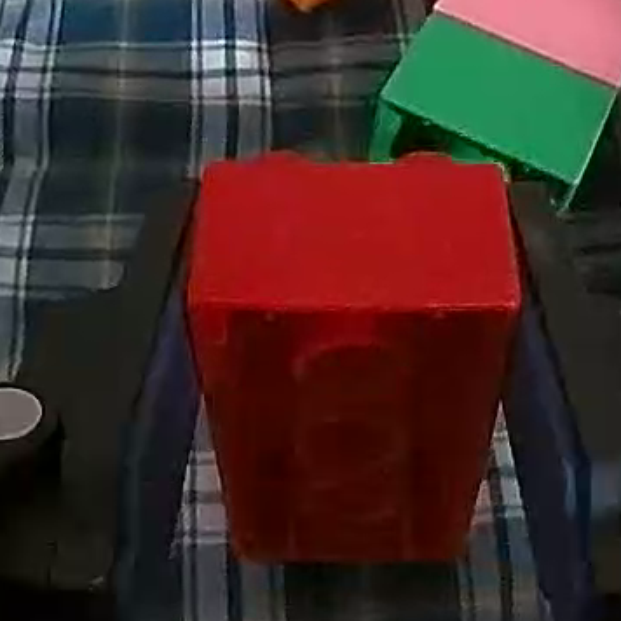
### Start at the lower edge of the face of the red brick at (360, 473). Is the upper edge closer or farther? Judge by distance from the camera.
closer

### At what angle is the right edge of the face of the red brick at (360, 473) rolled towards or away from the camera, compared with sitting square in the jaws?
1° towards

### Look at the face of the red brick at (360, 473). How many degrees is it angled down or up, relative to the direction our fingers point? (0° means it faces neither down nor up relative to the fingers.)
18° down

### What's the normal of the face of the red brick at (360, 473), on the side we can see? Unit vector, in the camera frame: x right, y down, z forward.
[-0.03, 0.80, -0.60]

